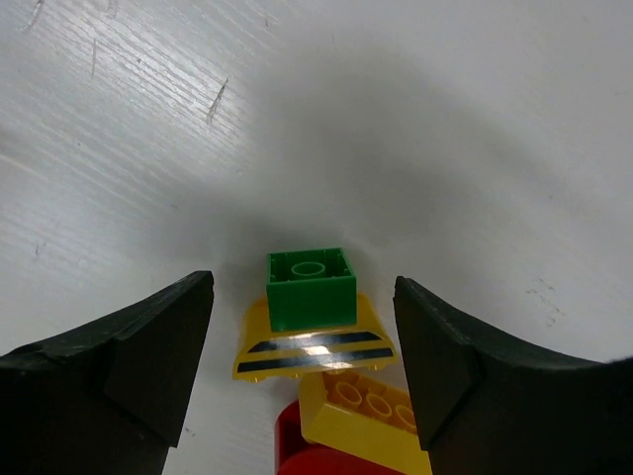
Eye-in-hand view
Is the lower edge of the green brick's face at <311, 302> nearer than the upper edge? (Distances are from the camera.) No
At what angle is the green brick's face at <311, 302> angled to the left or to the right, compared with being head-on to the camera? Right by 5°
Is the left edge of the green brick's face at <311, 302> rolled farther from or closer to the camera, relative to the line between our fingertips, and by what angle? Closer by 6°
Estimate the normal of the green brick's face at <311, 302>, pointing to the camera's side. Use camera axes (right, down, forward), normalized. [0.10, 0.26, -0.96]
